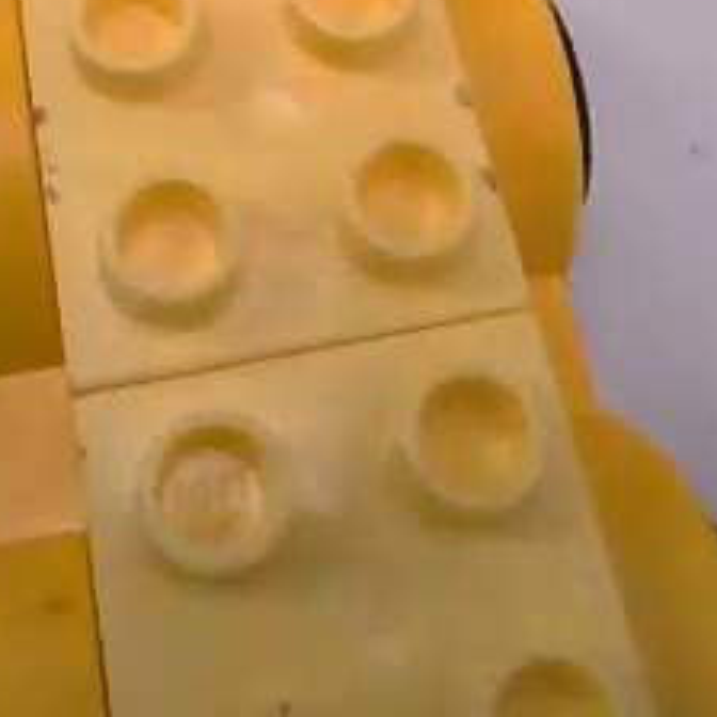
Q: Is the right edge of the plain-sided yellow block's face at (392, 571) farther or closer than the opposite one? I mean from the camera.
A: Farther
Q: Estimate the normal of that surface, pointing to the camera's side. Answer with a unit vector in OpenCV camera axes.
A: x=0.16, y=-0.22, z=-0.96
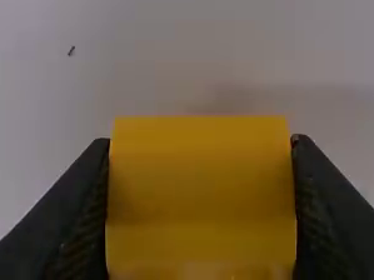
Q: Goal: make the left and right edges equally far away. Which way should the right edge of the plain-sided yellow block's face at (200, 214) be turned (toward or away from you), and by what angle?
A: Turn it toward me by 2°
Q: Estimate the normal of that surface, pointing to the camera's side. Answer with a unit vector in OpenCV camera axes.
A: x=0.00, y=0.05, z=-1.00
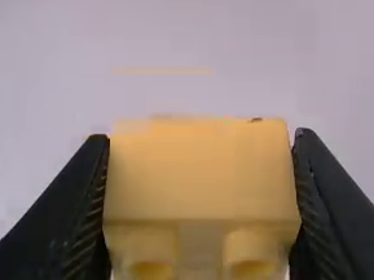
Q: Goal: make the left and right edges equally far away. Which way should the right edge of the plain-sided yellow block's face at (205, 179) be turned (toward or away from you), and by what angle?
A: Turn it away from me by 1°
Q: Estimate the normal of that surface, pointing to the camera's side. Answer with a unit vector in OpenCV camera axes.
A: x=-0.05, y=-0.45, z=-0.89
